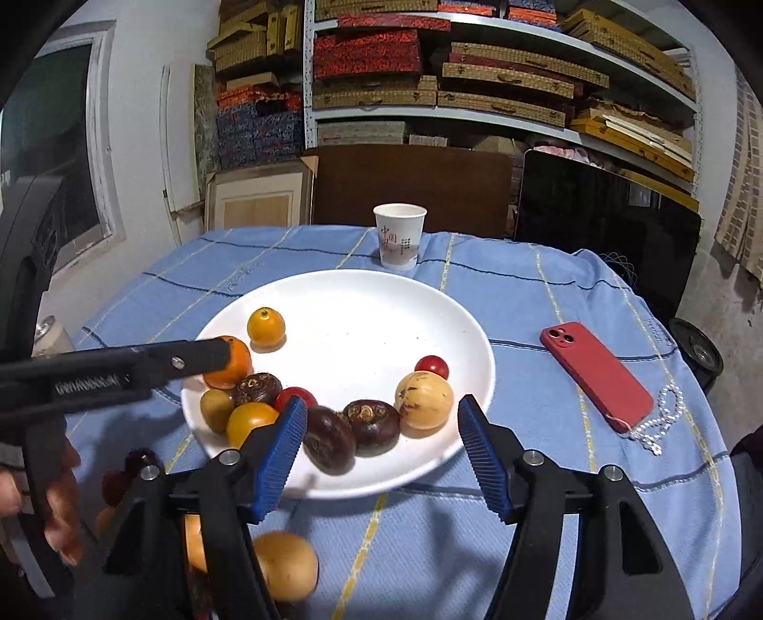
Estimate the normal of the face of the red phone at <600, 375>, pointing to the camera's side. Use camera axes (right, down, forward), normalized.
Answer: x=-0.03, y=-0.82, z=-0.57
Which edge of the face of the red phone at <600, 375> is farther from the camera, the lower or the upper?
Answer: Upper.
